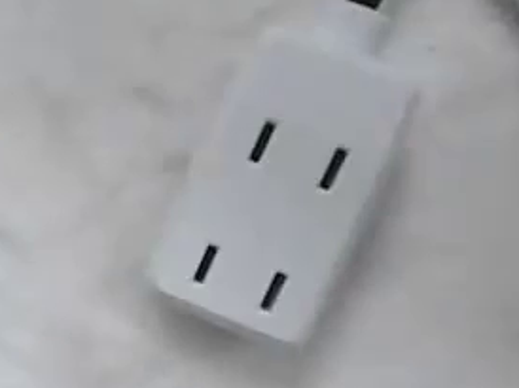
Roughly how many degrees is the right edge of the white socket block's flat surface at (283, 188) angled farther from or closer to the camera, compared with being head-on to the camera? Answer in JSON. {"direction": "none", "degrees": 0}
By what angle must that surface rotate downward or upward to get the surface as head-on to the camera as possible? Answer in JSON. {"turn": "up", "degrees": 1}
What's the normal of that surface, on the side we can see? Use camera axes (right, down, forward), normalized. (-0.03, 0.02, -1.00)
